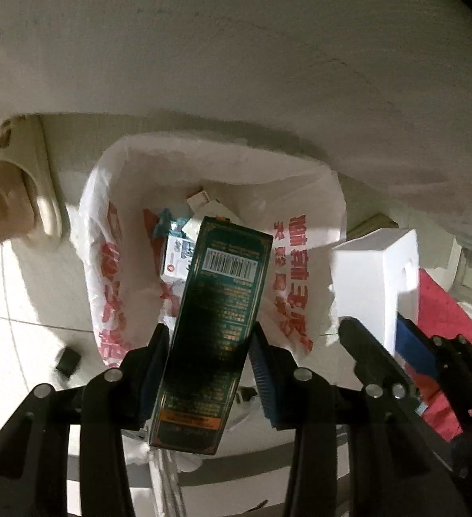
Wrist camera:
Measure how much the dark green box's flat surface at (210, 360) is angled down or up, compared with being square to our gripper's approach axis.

24° up.

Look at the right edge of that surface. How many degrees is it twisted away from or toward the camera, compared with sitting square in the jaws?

3° away.

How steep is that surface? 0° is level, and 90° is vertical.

27°.

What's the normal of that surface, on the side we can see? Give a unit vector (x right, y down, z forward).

(0.17, -0.19, -0.97)

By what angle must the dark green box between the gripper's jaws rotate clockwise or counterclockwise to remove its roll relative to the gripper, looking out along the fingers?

Turn it 15° counterclockwise.

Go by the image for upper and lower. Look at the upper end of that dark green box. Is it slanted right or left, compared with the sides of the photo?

Right.

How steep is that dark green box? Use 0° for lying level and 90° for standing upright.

20°.

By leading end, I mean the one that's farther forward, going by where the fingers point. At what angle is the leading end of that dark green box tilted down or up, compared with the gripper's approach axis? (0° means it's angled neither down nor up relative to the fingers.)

66° up.

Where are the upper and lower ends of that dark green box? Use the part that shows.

(240, 224) and (180, 453)

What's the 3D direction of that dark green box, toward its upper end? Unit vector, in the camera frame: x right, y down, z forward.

(0.22, -0.95, 0.21)

